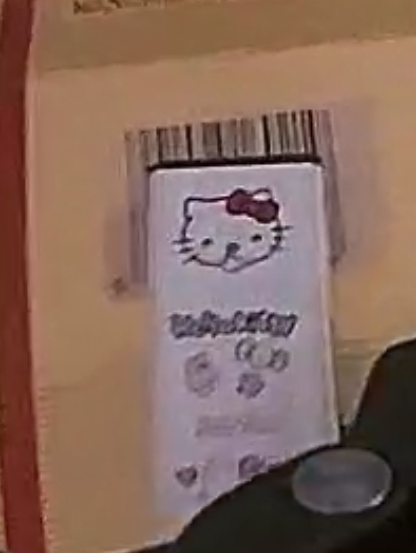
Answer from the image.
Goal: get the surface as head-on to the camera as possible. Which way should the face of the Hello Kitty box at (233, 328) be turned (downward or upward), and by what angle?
Turn it 19° down
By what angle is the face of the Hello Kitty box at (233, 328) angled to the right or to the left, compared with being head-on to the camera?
9° left
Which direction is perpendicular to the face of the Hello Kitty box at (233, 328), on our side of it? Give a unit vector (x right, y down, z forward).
(-0.16, -0.36, -0.92)
